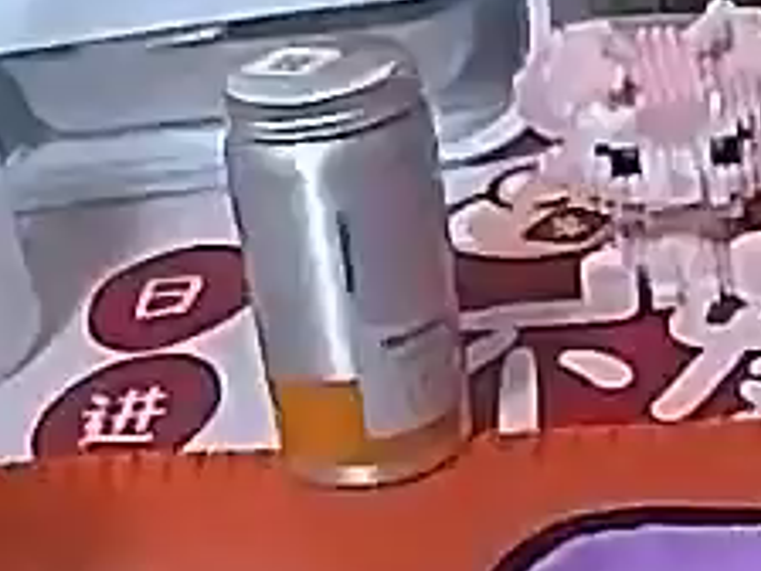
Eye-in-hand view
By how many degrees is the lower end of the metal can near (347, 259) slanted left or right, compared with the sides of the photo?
7° right.
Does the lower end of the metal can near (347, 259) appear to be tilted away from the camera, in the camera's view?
Yes.
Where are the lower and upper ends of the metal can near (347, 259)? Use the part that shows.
(375, 485) and (322, 34)
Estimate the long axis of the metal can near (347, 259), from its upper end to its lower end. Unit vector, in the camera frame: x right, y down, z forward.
[0.11, 0.92, 0.38]
